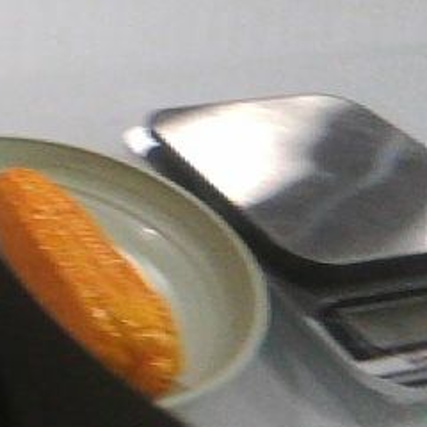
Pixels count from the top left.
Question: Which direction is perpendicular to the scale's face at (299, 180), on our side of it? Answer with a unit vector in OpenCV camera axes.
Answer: x=0.21, y=-0.82, z=-0.53

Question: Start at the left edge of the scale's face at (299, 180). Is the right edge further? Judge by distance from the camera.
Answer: Yes

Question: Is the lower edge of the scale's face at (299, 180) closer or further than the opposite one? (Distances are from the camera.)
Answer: Closer

